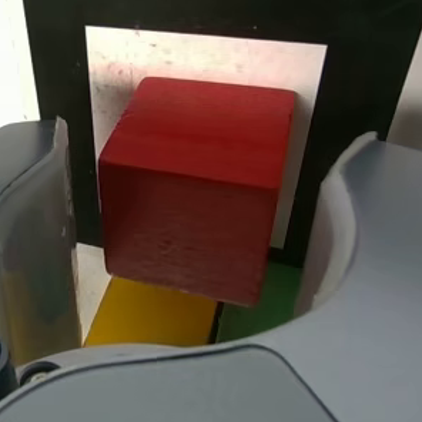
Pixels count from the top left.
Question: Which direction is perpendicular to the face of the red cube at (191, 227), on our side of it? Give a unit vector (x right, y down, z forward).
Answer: [-0.16, 0.56, -0.81]

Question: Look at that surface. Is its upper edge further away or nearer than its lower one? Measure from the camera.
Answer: nearer

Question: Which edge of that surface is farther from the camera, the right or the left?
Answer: left

